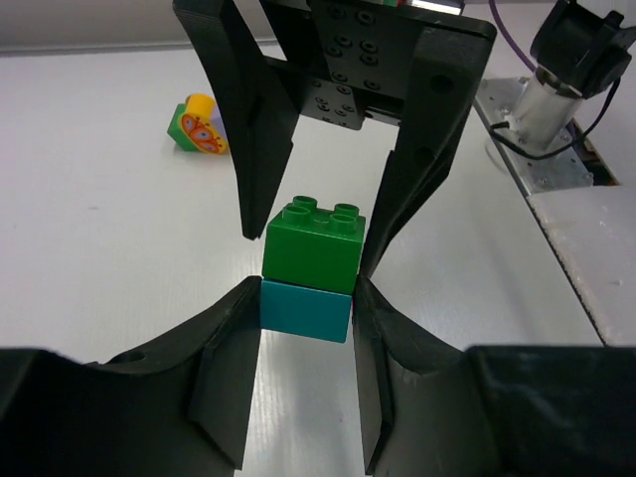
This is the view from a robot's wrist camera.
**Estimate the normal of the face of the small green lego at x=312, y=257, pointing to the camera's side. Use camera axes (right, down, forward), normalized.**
(-0.13, 0.34, -0.93)

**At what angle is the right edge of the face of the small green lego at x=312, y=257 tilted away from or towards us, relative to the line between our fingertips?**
7 degrees towards us

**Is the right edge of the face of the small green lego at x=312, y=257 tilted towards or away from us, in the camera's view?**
towards us

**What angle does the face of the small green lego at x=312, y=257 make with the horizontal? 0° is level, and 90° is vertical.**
53 degrees

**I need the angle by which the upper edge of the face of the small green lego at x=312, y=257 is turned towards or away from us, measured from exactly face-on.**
23 degrees towards us

